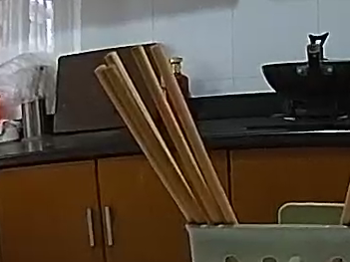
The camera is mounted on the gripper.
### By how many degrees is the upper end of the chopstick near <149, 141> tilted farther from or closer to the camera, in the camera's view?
Closer to the camera by 13°.

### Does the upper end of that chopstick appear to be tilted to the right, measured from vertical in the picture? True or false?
False.

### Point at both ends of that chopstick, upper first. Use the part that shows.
<102, 57> and <199, 224>

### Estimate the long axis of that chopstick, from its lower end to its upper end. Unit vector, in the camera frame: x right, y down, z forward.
(-0.49, -0.84, -0.23)

